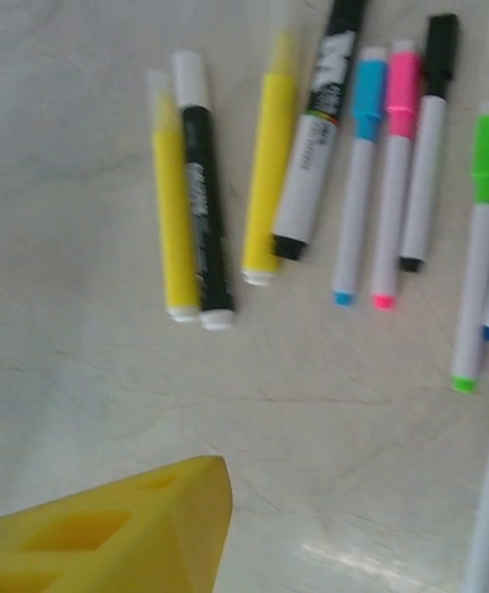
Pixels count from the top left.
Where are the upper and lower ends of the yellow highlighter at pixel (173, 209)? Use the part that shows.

(163, 89) and (183, 321)

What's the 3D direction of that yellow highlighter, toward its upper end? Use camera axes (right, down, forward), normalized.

[-0.11, -0.97, 0.23]

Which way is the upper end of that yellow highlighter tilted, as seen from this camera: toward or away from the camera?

away from the camera

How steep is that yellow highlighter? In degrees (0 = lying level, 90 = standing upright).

2 deg

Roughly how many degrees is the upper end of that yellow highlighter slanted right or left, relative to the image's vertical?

5 deg left

